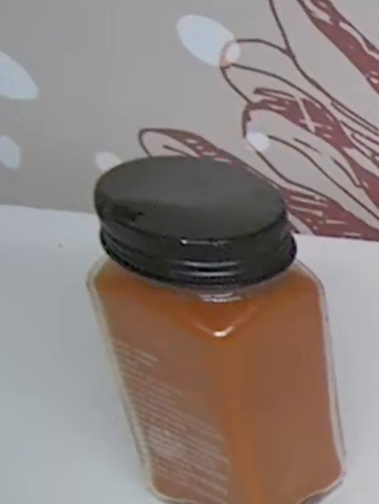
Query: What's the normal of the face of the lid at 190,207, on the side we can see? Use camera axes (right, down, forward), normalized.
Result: (-0.08, -0.81, -0.59)
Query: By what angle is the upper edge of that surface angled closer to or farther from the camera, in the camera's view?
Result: Farther by 56°.
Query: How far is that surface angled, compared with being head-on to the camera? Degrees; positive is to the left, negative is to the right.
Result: 7
